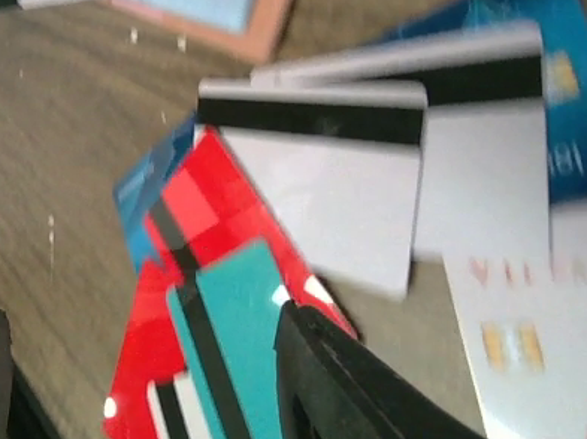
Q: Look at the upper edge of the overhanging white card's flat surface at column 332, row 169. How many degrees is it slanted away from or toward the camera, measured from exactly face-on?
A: 0°
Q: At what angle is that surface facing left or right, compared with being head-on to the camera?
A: Left by 35°
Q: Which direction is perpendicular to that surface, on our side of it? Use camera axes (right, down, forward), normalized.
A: x=-0.62, y=0.05, z=-0.78
